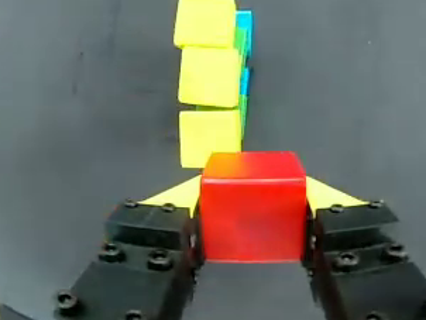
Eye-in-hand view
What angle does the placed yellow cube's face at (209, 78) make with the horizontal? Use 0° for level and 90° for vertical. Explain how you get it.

Normal (right, down, forward): [-0.13, 0.18, -0.97]
Up: [-0.15, 0.19, -0.97]
Result: 1 degree.

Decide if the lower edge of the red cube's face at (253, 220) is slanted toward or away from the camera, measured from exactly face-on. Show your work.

Normal (right, down, forward): [-0.12, 0.28, -0.95]
Result: Away.

